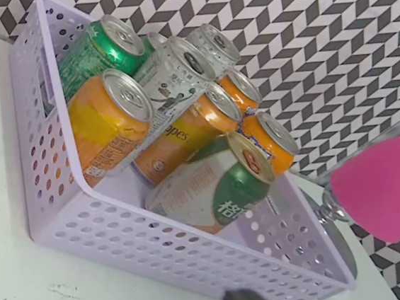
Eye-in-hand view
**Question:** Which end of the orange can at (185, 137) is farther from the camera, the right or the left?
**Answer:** the left end

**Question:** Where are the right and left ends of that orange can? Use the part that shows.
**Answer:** (231, 96) and (141, 176)

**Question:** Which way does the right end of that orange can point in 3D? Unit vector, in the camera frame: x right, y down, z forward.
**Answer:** x=0.67, y=-0.58, z=-0.47

